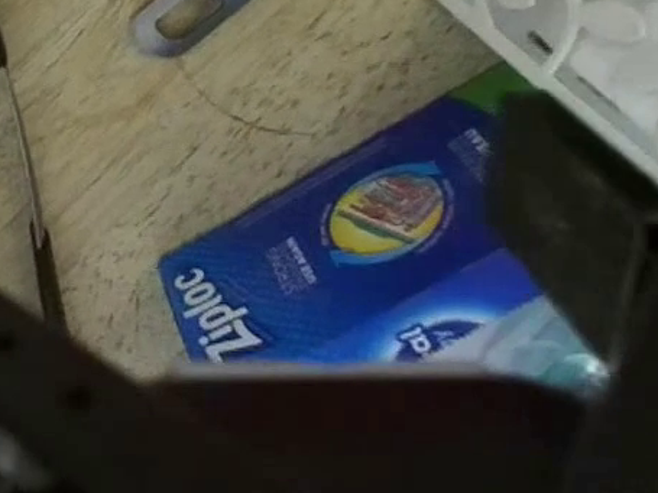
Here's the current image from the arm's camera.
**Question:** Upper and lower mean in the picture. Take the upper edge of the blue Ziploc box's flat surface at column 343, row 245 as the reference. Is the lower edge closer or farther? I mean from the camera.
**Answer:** Closer

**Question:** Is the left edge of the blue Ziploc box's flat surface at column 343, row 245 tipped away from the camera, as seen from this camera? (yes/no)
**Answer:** Yes

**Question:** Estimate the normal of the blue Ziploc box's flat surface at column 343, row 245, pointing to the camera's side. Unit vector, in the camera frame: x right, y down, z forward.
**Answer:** (-0.37, -0.61, -0.70)

